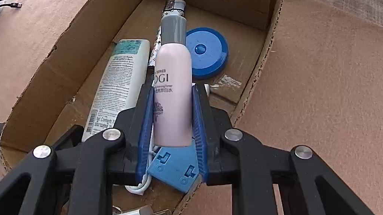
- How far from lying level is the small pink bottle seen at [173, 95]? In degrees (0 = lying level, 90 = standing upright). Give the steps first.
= Ends: upper [175, 42]; lower [171, 146]
Axis, lower to upper (right, down, forward): x=0.02, y=-1.00, z=0.04
Up: x=-0.16, y=-0.23, z=-0.96
Result: 11°
